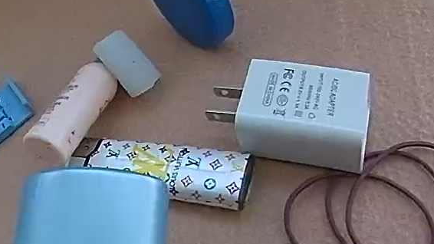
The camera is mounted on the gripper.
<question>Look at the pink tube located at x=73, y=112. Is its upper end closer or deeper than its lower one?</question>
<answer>deeper</answer>
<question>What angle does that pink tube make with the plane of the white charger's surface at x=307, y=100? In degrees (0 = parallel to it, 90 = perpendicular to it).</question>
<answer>13 degrees</answer>
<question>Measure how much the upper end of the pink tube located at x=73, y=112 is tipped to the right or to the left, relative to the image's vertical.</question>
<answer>38 degrees right</answer>
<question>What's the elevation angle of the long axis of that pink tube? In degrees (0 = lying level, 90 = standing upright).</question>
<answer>14 degrees</answer>
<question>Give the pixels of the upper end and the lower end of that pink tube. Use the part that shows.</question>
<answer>x=108, y=69 and x=39, y=157</answer>
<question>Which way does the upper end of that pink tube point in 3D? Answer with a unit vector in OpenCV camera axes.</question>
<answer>[0.34, -0.64, 0.69]</answer>
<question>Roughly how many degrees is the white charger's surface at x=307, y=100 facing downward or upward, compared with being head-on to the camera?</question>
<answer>39 degrees up</answer>
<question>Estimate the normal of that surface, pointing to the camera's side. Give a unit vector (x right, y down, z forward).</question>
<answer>[-0.22, -0.59, -0.78]</answer>
